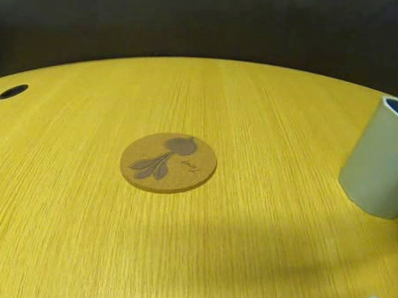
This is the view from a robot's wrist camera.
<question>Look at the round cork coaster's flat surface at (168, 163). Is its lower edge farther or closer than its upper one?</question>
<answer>closer</answer>
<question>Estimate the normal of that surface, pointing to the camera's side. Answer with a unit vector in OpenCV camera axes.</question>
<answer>x=0.09, y=-0.80, z=-0.59</answer>
